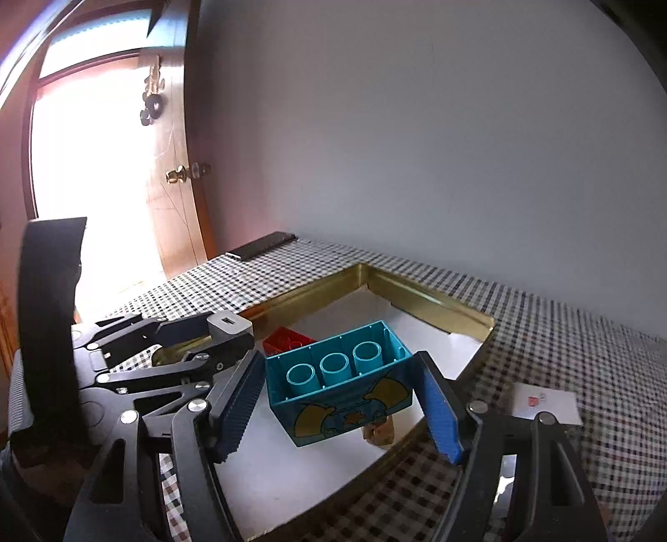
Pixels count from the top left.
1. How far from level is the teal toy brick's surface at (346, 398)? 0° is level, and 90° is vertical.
84 deg
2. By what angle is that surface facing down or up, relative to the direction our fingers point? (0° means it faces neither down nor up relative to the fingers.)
7 deg down
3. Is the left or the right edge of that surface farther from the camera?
right
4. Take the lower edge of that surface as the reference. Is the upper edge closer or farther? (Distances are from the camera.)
closer
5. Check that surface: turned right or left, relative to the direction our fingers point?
right
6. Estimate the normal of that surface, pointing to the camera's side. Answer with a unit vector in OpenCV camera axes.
x=0.26, y=0.31, z=-0.92
